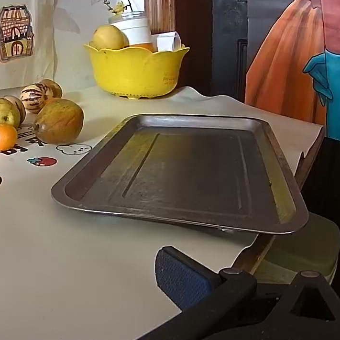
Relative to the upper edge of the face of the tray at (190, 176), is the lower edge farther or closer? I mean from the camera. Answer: Closer
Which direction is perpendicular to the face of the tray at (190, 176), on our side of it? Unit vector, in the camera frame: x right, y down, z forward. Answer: x=0.04, y=-0.92, z=-0.38
